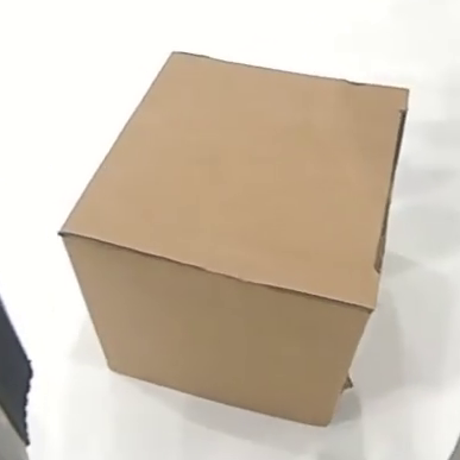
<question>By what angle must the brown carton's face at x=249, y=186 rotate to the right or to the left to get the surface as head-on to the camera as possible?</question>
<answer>turn it to the left by 3°</answer>
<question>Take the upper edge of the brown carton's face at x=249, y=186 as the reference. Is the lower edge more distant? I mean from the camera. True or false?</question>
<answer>false</answer>
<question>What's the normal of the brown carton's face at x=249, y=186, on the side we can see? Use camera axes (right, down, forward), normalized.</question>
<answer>x=0.02, y=-0.60, z=-0.80</answer>
